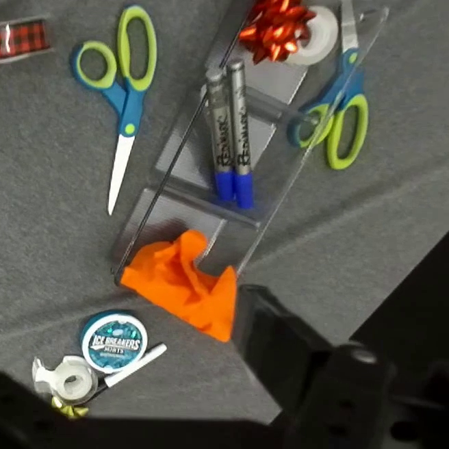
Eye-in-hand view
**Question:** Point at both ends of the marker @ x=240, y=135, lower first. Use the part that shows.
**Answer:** x=245, y=208 and x=235, y=58

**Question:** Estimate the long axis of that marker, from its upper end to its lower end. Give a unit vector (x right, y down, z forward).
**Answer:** x=0.08, y=0.78, z=0.61

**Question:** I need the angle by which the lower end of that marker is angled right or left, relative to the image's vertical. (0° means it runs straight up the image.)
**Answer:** 4 deg right

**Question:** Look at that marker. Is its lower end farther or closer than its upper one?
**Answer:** farther

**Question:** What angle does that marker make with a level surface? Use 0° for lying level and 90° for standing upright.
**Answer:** 12 deg

